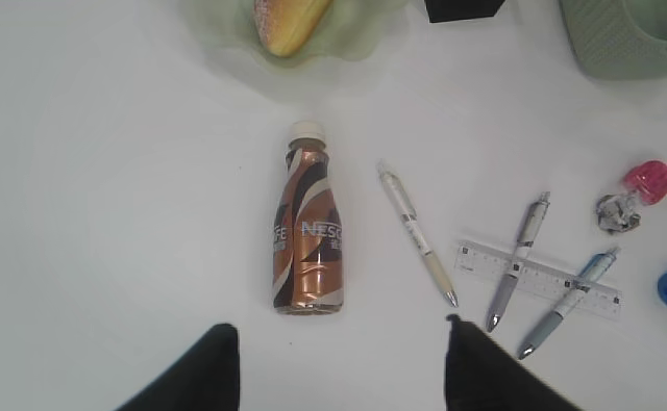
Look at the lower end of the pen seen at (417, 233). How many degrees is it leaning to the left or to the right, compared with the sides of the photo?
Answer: 27 degrees right.
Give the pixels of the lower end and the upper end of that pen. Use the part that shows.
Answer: (455, 307) and (380, 162)
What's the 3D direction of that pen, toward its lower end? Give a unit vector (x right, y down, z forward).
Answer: [0.44, 0.88, -0.17]
